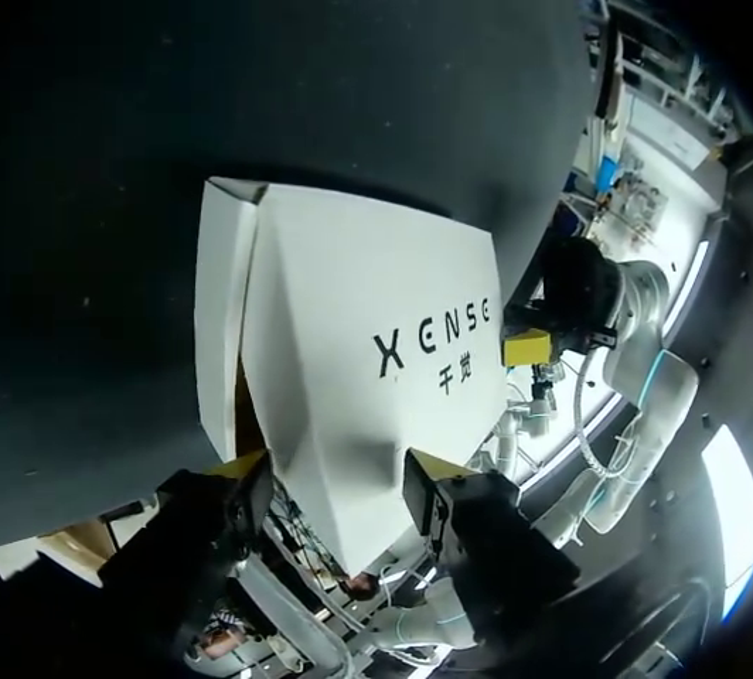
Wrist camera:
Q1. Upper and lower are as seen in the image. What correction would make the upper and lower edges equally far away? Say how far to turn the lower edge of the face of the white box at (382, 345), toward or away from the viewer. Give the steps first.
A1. Normal (right, down, forward): (0.76, 0.02, -0.65)
Result: Turn it toward the viewer by 3 deg

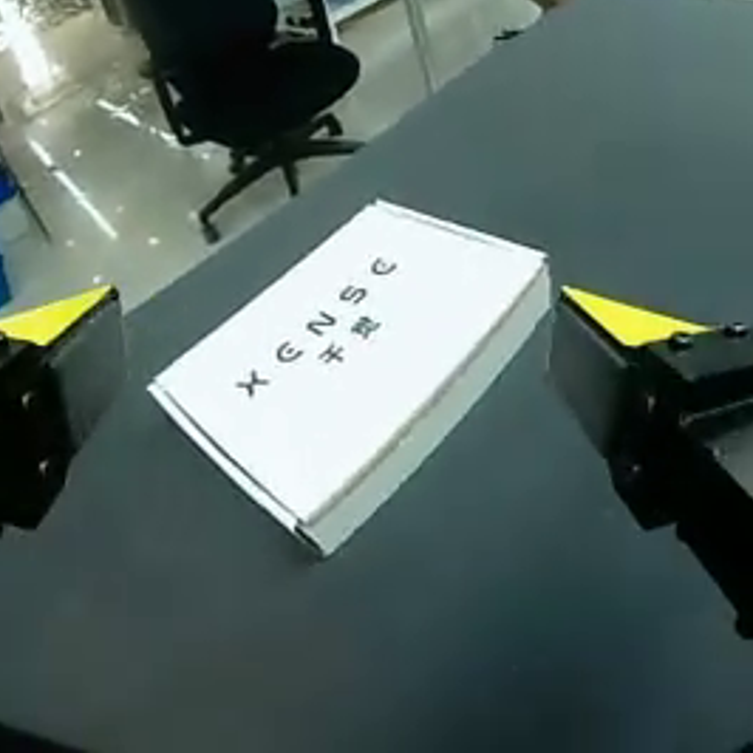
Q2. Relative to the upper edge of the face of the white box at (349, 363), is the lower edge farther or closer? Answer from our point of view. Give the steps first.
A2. Normal (right, down, forward): (-0.25, -0.60, -0.76)
Result: Closer

